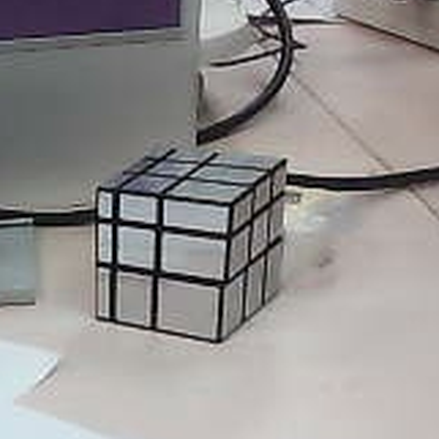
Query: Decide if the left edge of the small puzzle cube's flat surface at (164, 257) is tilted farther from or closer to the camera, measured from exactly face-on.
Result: farther
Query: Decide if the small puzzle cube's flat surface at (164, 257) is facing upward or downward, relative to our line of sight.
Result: down
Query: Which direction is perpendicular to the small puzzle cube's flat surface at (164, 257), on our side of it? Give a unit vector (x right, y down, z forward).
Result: [-0.39, 0.29, -0.87]
